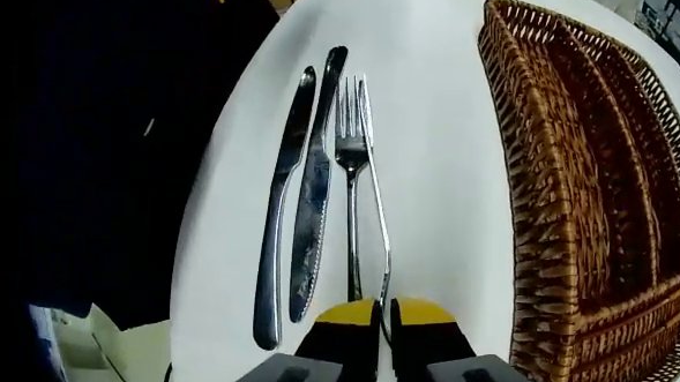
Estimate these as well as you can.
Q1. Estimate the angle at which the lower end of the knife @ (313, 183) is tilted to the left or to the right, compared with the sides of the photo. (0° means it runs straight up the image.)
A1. Left by 7°.

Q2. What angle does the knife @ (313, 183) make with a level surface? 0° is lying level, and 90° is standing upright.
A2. 0°.

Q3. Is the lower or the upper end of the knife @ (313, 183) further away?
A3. Upper.

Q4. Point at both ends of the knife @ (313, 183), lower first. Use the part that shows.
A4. (304, 322) and (338, 45)

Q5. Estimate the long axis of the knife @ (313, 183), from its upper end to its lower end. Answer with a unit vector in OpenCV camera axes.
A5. (-0.07, 0.94, -0.33)

